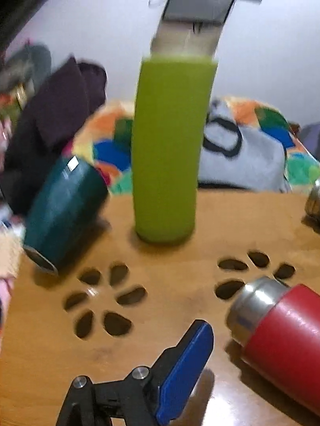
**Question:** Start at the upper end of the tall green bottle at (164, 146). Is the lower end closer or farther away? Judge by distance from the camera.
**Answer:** Farther away.

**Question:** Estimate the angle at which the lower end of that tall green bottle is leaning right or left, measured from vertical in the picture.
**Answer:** 5 degrees left.

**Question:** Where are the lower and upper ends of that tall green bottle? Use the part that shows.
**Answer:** (164, 243) and (181, 51)

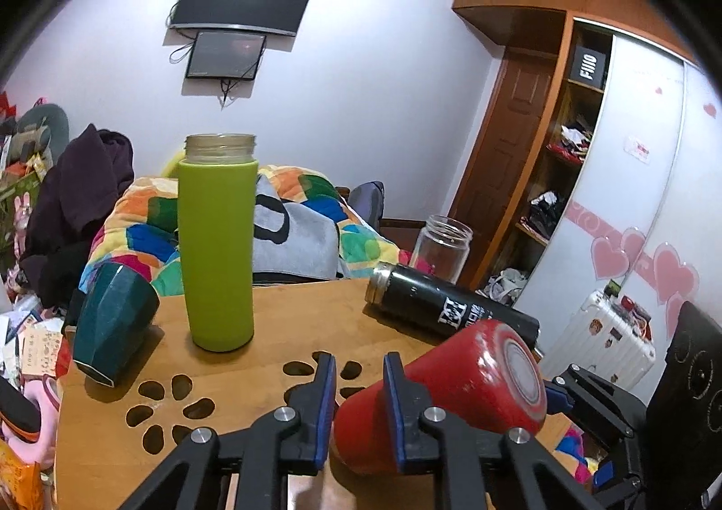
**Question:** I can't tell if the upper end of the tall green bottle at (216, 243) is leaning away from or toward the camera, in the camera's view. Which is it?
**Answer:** Toward.

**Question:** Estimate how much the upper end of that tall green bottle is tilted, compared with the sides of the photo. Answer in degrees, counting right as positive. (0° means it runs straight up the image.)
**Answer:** -3

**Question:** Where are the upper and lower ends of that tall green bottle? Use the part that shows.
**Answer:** (219, 133) and (229, 351)

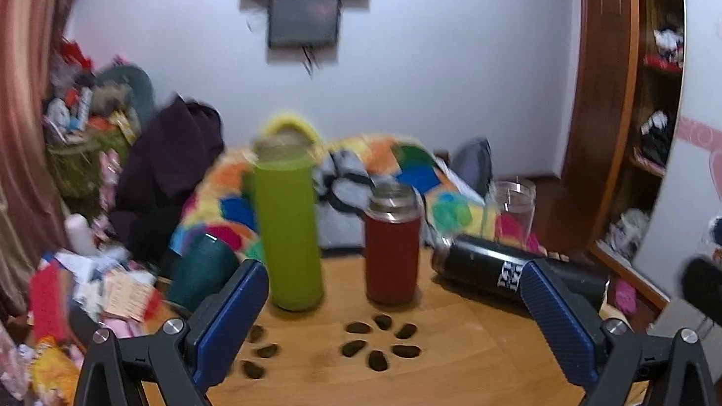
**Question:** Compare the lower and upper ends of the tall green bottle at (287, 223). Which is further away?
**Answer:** Lower.

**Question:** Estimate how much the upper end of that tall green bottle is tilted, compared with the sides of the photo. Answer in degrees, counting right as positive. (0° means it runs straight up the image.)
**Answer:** -7

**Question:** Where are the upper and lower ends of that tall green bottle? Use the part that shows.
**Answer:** (281, 136) and (301, 310)

